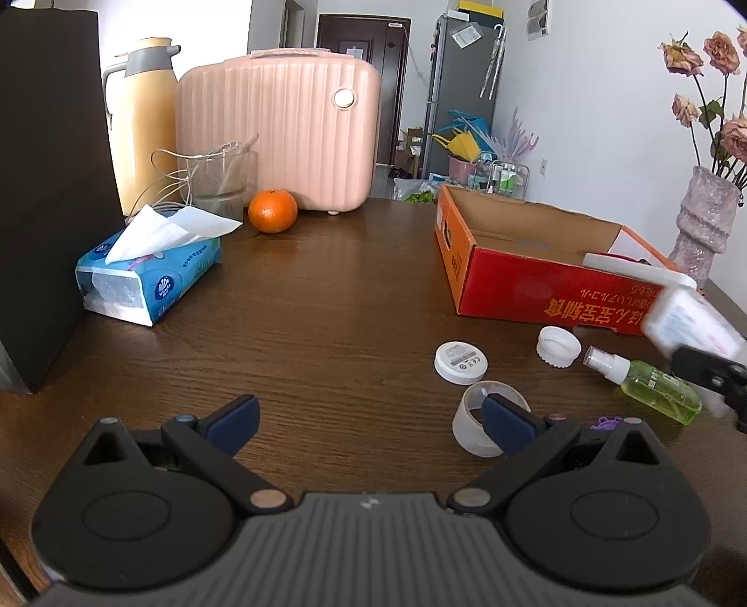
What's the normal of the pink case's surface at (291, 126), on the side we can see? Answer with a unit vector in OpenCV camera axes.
[0.01, 0.57, -0.82]

